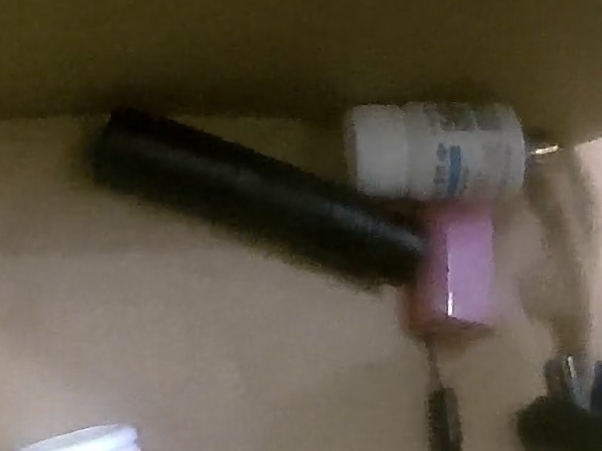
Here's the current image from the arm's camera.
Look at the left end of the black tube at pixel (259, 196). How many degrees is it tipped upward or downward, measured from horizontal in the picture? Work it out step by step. Ends: left (98, 133); right (416, 267)
Result: 23 deg up
